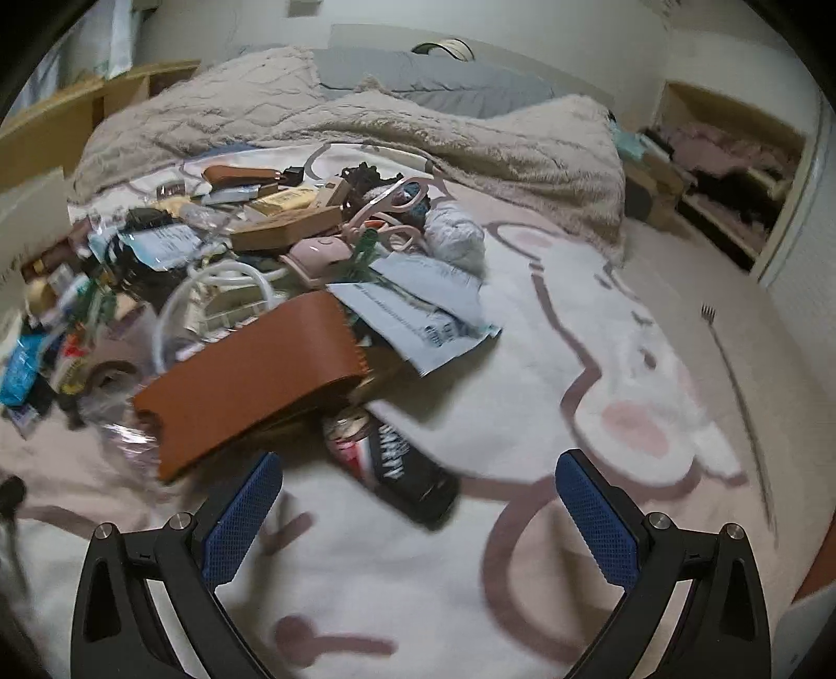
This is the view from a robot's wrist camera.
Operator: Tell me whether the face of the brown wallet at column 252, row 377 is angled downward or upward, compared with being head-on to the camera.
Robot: up
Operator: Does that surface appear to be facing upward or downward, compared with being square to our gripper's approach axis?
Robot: up
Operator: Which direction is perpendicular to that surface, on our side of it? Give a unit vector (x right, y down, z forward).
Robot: [0.12, -0.47, -0.87]
